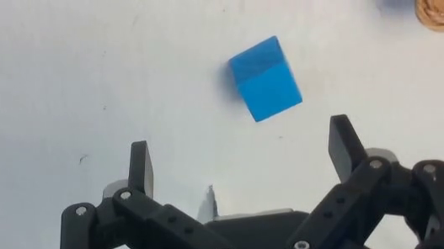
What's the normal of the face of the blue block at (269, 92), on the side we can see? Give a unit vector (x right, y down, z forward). [0.10, 0.59, -0.80]
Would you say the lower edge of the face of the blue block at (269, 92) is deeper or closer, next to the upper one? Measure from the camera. Deeper.
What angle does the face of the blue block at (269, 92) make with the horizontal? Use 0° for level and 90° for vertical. 1°.
